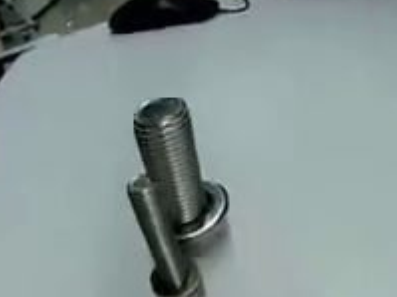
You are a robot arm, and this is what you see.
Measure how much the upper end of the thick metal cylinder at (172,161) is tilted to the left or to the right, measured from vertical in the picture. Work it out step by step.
Ends: upper (154,99); lower (192,223)
Result: left by 17°
